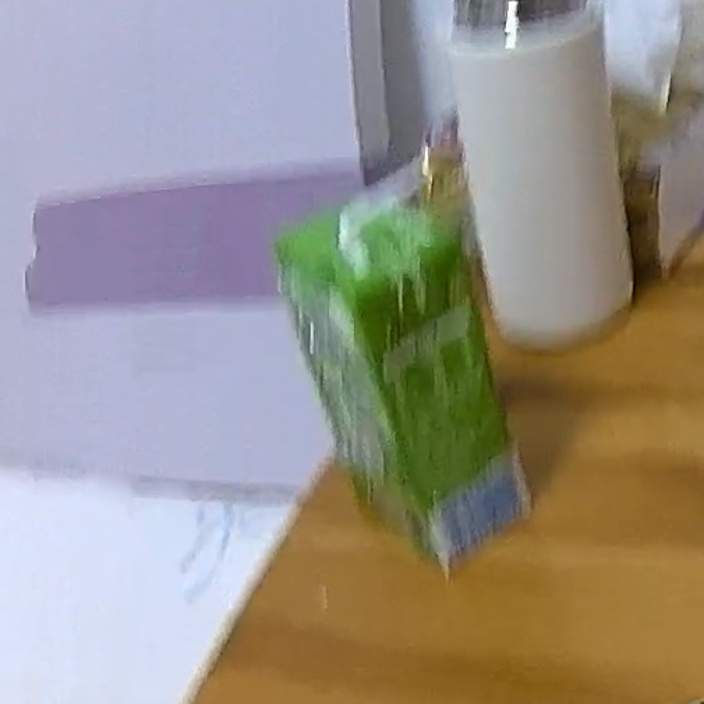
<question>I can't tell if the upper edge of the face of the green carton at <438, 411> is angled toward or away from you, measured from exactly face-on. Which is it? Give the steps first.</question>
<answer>Normal (right, down, forward): [0.44, 0.32, -0.84]
Result: toward</answer>
